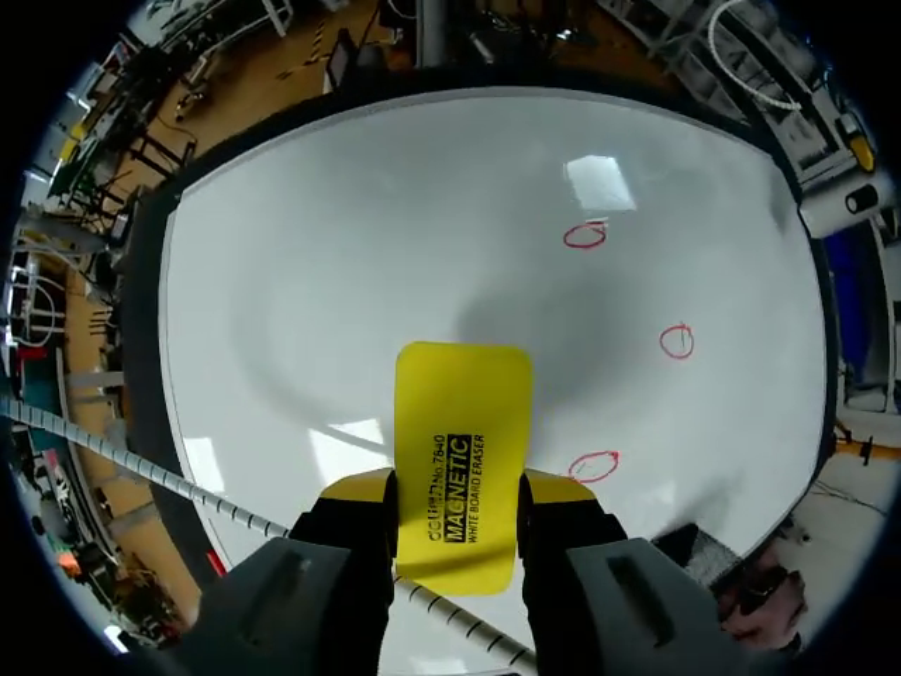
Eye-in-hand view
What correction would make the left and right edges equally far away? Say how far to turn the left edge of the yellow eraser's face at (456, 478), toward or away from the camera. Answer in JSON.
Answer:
{"turn": "away", "degrees": 3}
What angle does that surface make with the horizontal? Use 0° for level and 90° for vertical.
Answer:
4°
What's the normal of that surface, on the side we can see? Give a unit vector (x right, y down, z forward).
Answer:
[0.03, -0.10, -0.99]
